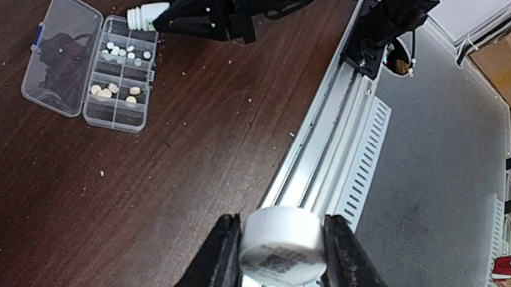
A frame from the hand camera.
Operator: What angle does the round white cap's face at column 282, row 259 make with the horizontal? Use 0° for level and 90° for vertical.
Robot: 62 degrees
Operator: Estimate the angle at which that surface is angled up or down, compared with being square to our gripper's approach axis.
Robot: 0 degrees
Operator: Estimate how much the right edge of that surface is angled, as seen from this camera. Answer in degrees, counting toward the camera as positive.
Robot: 2
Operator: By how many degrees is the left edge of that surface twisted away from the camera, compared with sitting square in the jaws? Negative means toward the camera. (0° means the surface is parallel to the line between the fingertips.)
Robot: 1
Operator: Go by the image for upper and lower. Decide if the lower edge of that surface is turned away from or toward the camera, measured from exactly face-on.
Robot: away
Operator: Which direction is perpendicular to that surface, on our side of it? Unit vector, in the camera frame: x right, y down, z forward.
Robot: x=-0.08, y=0.63, z=-0.77
